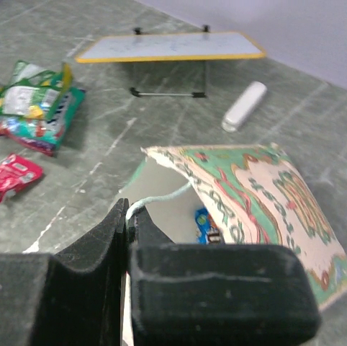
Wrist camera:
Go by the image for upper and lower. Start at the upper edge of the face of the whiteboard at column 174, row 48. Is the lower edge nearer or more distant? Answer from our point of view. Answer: nearer
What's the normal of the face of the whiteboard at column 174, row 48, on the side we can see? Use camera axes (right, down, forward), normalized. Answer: x=0.01, y=-0.82, z=-0.57
